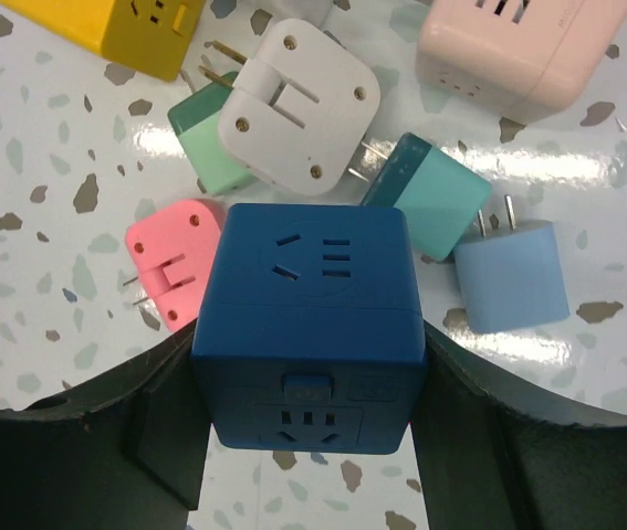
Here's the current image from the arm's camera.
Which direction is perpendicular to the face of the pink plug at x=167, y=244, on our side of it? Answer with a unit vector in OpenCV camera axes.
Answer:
(-0.21, 0.20, -0.96)
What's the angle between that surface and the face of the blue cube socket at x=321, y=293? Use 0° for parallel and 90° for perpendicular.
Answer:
54°
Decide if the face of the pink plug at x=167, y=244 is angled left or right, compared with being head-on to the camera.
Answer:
Left
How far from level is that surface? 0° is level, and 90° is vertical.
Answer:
0°
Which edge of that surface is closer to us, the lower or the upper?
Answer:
Upper
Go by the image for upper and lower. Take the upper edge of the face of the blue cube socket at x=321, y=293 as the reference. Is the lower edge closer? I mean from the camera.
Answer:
Yes
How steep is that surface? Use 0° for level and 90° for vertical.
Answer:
54°
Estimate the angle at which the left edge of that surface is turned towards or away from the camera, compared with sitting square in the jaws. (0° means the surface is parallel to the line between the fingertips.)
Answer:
0°
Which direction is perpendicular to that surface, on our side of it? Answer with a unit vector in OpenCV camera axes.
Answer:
(0.00, -0.66, -0.75)
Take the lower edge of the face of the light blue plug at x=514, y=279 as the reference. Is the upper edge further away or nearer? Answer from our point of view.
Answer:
Nearer
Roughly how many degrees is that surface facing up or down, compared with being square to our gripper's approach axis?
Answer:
Up by 38°
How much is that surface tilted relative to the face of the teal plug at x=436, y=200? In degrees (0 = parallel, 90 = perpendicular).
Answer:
3°
